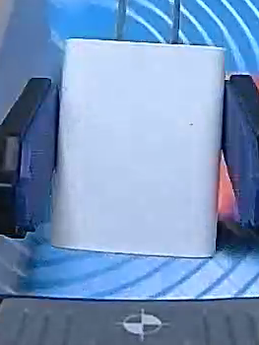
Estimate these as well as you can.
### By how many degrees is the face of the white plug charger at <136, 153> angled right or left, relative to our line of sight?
Left by 4°.

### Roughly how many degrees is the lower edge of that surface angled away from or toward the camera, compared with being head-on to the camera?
0°.

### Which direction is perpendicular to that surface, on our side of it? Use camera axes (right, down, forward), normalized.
x=-0.07, y=0.03, z=-1.00

